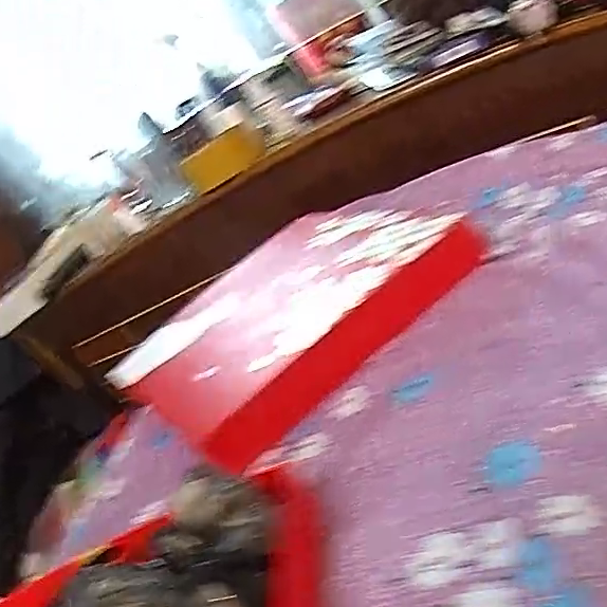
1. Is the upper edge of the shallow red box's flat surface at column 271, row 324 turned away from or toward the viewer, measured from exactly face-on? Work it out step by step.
Normal (right, down, forward): (-0.51, -0.78, -0.37)
Result: Away from the viewer
